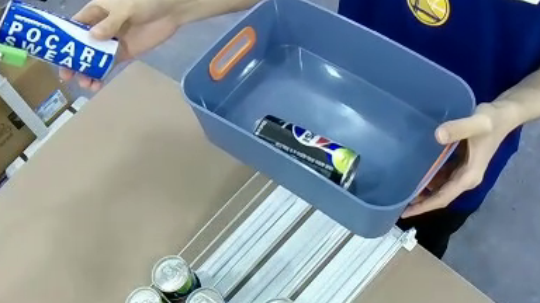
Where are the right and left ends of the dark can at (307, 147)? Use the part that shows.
(356, 174) and (258, 122)
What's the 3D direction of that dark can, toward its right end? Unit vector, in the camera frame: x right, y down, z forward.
[0.82, 0.44, -0.37]
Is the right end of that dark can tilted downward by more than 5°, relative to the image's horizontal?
yes
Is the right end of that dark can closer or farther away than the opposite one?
closer
